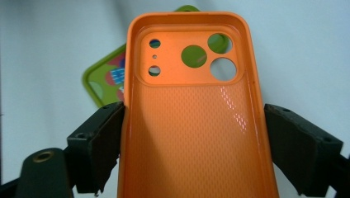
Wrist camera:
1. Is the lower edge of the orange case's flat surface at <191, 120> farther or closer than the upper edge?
closer
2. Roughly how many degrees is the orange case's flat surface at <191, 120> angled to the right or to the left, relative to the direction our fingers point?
0 degrees
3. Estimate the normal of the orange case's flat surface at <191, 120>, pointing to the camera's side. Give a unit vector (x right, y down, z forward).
[0.01, -0.33, -0.94]
